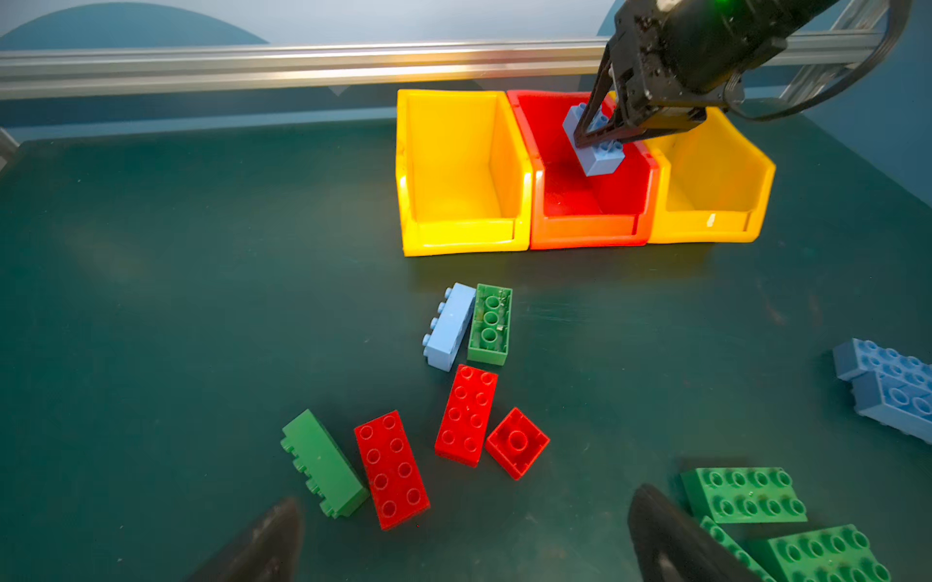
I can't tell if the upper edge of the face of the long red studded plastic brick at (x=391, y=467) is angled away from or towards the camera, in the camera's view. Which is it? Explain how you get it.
Normal (right, down, forward): (0.06, -0.60, -0.80)
Result: Away
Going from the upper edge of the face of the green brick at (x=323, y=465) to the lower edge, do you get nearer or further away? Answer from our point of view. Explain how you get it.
Normal (right, down, forward): (0.06, -0.59, -0.80)
Result: Nearer
